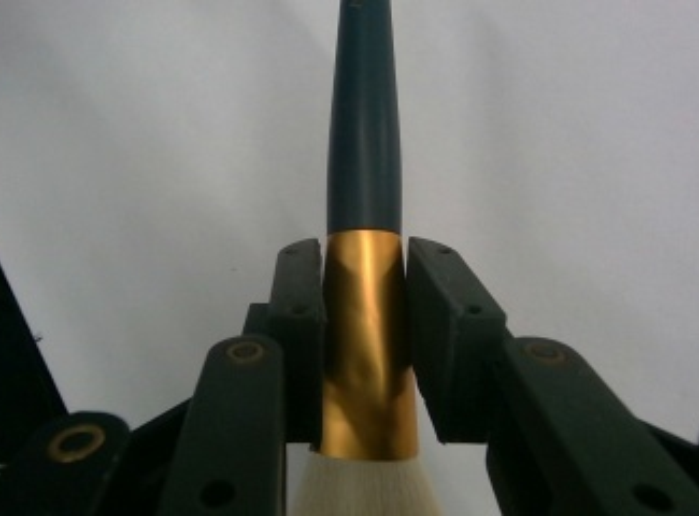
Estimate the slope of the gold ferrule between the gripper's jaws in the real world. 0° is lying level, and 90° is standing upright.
4 degrees
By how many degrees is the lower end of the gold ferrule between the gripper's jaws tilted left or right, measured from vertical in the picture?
4 degrees right
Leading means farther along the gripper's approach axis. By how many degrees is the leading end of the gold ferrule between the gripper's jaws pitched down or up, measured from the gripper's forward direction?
60 degrees up
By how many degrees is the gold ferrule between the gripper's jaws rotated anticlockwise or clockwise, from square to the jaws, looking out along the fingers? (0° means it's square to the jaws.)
4 degrees anticlockwise
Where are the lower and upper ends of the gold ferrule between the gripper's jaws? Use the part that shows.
(376, 459) and (359, 232)
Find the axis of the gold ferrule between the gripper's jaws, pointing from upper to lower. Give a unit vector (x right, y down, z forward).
(0.07, 0.98, -0.21)
